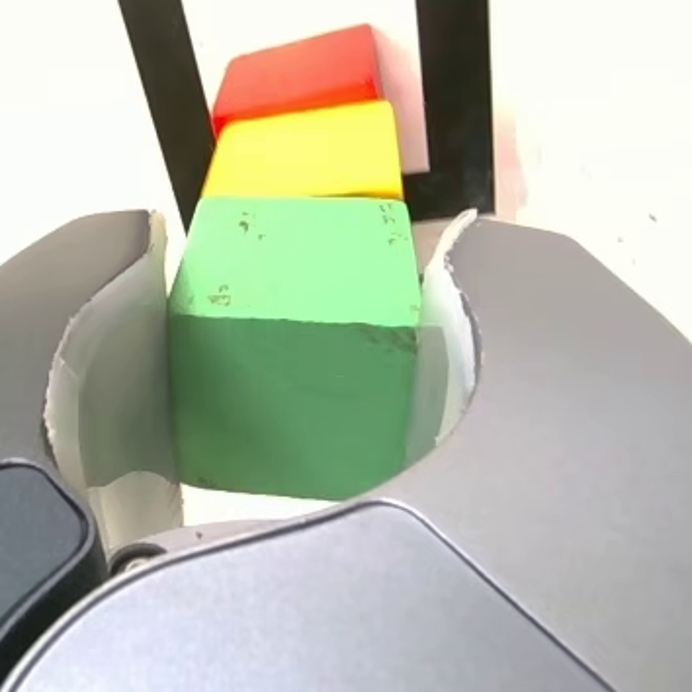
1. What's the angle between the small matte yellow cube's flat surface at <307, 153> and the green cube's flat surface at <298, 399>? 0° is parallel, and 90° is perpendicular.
75°
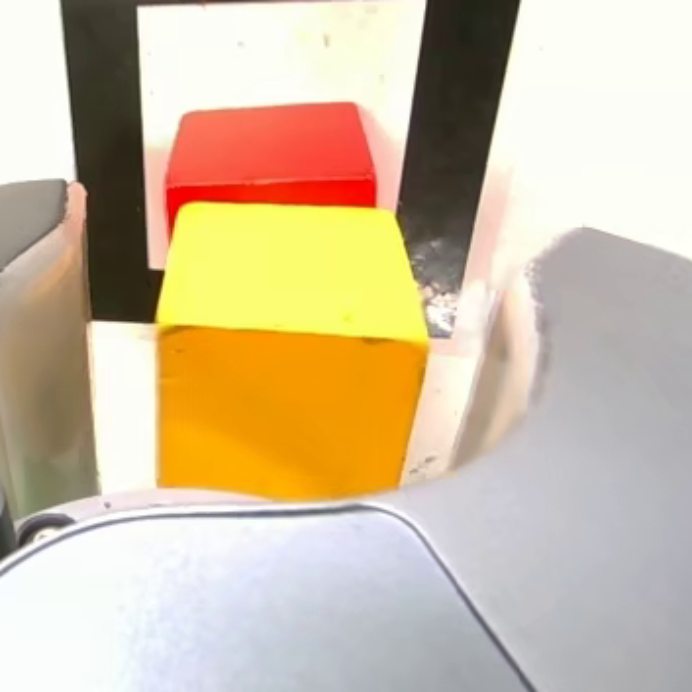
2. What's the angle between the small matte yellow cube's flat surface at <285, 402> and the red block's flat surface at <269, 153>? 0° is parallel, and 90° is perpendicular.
87°
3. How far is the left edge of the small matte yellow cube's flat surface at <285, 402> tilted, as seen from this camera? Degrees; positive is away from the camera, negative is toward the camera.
-1
